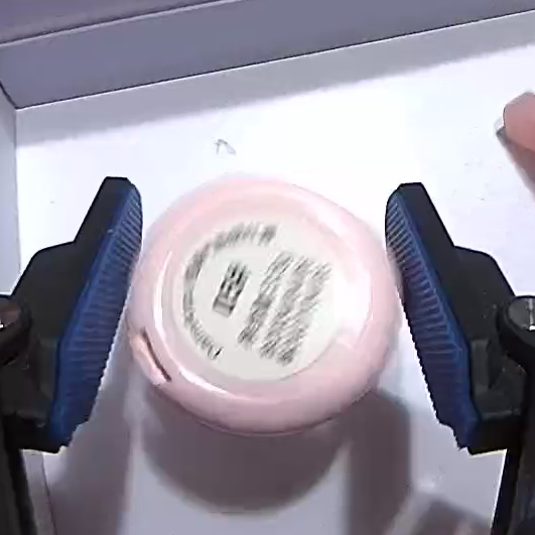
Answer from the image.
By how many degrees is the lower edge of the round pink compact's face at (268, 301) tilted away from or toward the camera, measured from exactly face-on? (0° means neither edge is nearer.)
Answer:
toward the camera by 13 degrees
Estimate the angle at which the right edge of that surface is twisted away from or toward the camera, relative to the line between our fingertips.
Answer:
away from the camera by 1 degree
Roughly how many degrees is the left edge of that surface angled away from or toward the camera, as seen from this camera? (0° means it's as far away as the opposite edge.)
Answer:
toward the camera by 3 degrees
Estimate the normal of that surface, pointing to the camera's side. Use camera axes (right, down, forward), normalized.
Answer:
x=0.05, y=-0.28, z=-0.96
